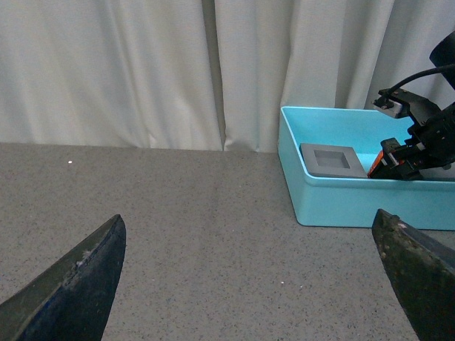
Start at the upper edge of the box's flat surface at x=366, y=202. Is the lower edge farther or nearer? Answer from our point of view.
farther
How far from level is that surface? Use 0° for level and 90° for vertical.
83°
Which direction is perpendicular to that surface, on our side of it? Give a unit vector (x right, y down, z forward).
x=-0.03, y=0.66, z=-0.75
